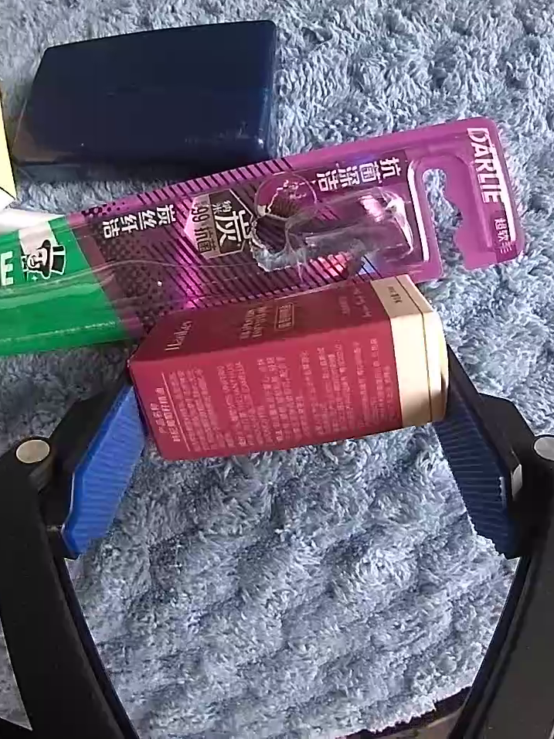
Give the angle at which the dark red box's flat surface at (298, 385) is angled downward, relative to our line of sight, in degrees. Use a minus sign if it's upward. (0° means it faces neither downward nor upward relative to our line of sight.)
25
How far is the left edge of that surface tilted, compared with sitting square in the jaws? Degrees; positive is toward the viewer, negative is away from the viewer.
-3
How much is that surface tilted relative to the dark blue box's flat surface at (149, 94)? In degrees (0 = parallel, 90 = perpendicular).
20 deg.
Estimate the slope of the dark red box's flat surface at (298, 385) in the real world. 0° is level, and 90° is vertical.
22 deg.
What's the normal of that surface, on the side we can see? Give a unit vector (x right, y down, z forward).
x=-0.07, y=0.40, z=-0.91
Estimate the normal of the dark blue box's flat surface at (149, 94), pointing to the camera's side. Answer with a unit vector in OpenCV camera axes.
x=-0.16, y=0.06, z=-0.99
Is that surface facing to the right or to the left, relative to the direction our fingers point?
Left.
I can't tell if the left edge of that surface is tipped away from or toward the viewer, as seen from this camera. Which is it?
Away.
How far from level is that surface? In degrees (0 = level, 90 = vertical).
3 deg.
